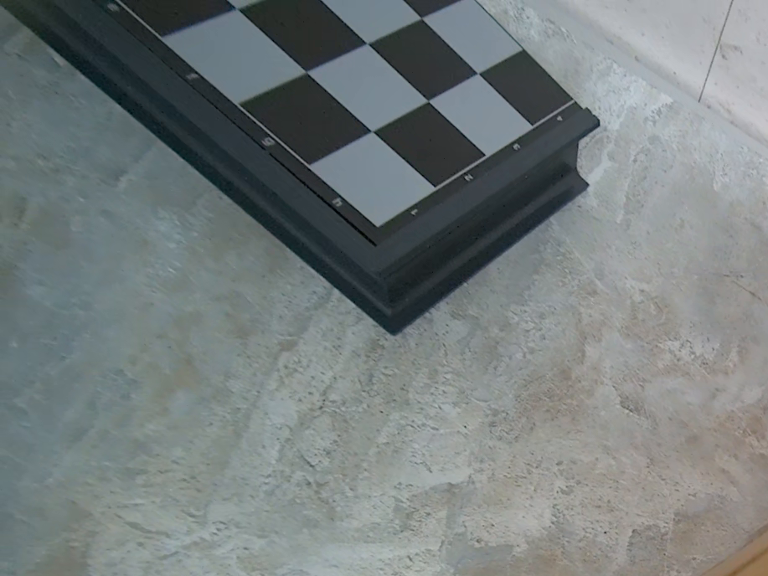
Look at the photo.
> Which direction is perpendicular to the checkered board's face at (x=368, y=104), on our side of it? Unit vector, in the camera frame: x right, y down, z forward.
[-0.09, -0.56, -0.82]
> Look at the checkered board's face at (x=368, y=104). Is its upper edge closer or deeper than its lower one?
deeper
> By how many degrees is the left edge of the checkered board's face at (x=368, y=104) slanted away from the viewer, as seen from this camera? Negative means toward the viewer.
3
